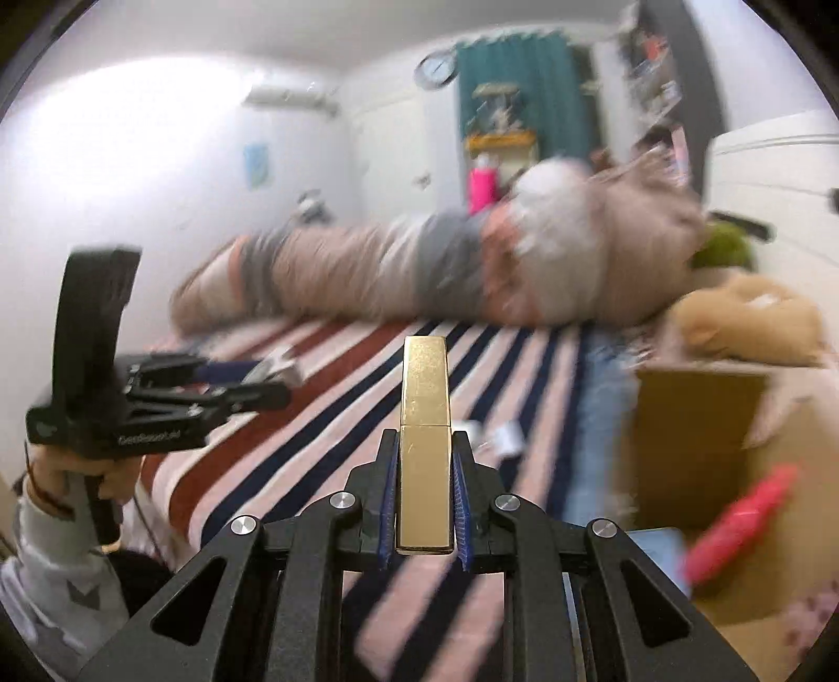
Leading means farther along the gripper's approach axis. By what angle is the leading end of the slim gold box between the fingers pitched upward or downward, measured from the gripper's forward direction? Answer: Up by 39°.
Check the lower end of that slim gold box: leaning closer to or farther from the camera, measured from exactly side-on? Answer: Closer.
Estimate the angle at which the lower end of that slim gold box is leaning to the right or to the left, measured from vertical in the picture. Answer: 0°.
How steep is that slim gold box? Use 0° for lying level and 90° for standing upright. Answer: 26°.
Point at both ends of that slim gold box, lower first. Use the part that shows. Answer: column 424, row 554 and column 426, row 336
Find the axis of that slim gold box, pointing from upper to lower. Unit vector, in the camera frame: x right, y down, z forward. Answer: [-0.01, 0.78, -0.63]
